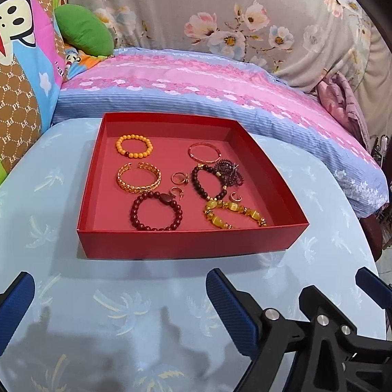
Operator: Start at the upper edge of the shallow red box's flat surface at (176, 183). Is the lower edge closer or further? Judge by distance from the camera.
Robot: closer
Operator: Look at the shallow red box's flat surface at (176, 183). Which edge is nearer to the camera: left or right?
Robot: left
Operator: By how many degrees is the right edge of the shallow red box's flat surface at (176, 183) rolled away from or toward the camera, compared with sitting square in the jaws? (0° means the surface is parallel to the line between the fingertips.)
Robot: 4° toward
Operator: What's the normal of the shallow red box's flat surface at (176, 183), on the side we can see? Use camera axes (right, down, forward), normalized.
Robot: [0.22, -0.70, -0.68]
